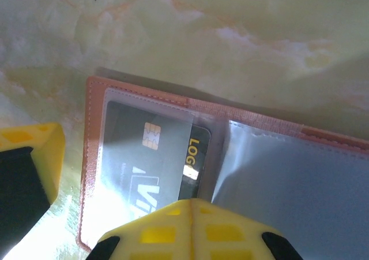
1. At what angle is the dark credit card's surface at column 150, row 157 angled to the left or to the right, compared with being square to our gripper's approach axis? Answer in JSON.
{"direction": "left", "degrees": 29}
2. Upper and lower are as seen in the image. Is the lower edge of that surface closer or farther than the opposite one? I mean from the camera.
farther
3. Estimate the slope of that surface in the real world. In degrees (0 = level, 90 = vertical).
2°
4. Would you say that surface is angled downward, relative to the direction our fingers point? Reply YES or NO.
NO
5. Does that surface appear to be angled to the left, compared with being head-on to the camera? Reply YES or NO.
YES
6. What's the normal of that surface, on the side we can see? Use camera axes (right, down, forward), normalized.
x=-0.48, y=0.15, z=-0.87
